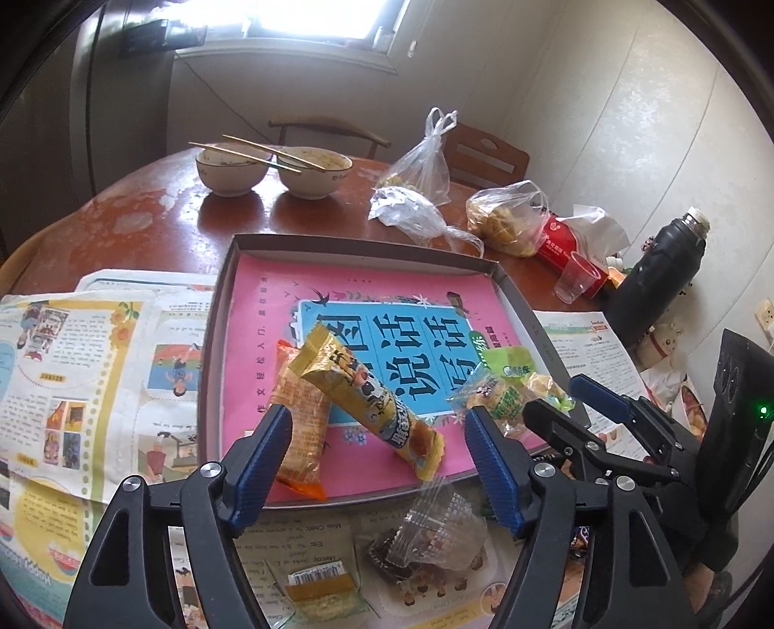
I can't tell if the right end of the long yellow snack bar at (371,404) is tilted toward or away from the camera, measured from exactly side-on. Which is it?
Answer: away
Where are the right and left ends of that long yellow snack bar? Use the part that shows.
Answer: (443,466) and (302,338)
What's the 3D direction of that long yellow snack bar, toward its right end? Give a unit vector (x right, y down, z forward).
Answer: (0.70, 0.71, 0.11)
